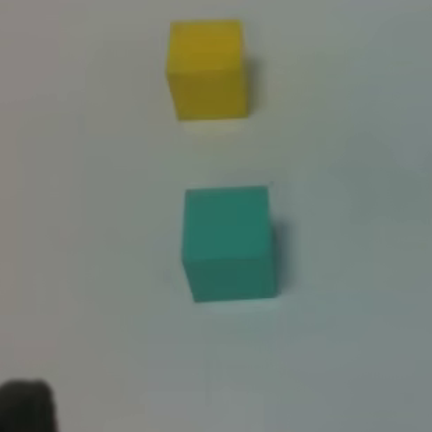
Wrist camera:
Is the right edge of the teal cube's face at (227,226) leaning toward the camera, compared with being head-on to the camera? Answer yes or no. Yes.
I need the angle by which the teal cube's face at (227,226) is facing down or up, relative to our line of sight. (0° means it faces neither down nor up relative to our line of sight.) 33° up.
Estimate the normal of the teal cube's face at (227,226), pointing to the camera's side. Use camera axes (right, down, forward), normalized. [-0.13, -0.55, -0.83]
